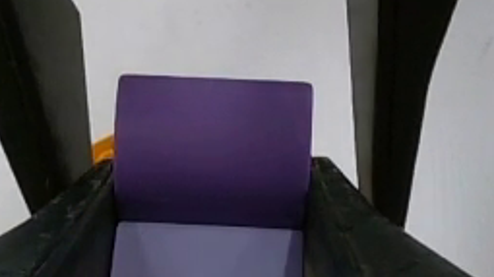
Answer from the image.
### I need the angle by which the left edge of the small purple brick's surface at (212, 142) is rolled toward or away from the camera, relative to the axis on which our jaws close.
Toward by 1°

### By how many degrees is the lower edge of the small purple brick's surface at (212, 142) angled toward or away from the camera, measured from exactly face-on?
Away by 2°

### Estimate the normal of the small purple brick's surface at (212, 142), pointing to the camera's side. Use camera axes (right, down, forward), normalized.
(0.02, 0.03, -1.00)

